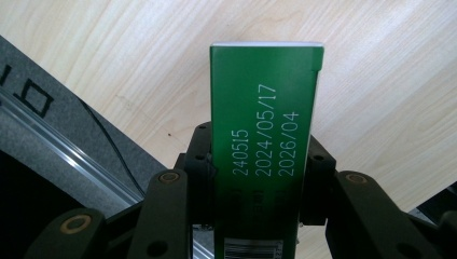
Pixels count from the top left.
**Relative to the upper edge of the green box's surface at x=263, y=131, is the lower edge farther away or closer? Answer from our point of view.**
Farther away

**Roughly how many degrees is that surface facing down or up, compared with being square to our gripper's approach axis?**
2 degrees down

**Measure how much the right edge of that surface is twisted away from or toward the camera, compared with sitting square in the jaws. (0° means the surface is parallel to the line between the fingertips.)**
3 degrees toward the camera

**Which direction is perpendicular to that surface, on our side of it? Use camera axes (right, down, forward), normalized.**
[-0.05, 0.33, -0.94]

